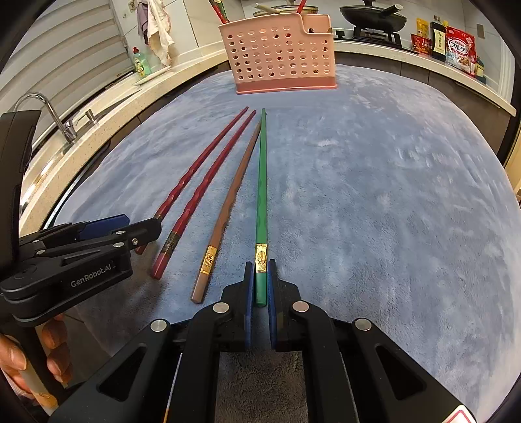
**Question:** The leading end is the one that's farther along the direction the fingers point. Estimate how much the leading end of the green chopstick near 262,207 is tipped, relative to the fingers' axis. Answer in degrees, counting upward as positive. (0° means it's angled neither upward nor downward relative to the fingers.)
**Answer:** 39

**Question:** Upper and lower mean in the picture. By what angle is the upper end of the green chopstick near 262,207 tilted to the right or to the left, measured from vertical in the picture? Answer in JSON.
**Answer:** {"direction": "right", "degrees": 1}

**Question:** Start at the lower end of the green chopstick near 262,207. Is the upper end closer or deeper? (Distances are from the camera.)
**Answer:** Deeper.

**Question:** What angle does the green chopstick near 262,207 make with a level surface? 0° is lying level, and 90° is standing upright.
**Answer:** 1 degree.

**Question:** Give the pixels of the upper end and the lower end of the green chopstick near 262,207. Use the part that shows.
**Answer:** 263,108 and 260,306

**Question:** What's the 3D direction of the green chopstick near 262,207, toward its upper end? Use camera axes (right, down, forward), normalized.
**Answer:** x=0.02, y=-0.79, z=0.61

